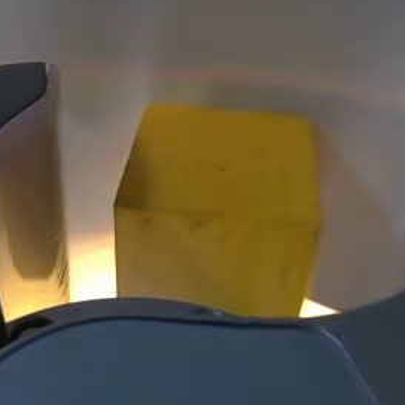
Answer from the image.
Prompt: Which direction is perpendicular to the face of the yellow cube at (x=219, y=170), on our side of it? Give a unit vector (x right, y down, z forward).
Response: [0.11, -0.74, -0.66]

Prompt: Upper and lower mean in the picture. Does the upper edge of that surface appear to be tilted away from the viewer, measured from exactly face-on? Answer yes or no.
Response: yes

